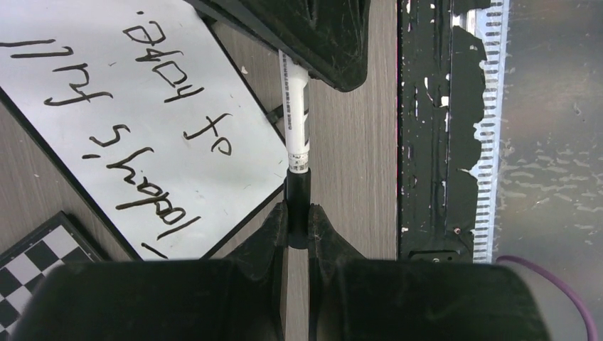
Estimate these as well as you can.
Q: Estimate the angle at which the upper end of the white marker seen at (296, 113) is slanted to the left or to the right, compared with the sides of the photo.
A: Left by 3°.
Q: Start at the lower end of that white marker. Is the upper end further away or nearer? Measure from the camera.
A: Nearer.
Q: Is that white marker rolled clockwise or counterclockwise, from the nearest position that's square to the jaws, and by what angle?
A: CCW by 3°.
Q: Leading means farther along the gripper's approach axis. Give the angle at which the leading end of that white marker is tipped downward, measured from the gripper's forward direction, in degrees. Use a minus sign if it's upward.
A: -72
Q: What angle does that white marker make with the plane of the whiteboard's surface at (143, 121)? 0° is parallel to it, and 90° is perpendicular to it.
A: 35°.
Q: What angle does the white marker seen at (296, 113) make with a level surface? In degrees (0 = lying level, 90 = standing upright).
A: 20°.
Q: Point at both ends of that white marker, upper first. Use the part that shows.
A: (292, 49) and (299, 173)
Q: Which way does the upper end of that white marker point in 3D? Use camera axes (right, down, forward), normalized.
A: [-0.04, -0.85, -0.52]
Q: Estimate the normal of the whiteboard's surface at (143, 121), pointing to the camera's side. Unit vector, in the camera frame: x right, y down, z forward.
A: [0.65, -0.28, -0.71]
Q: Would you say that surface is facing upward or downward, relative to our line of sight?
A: Up.
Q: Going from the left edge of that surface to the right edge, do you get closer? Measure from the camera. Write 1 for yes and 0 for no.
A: 0
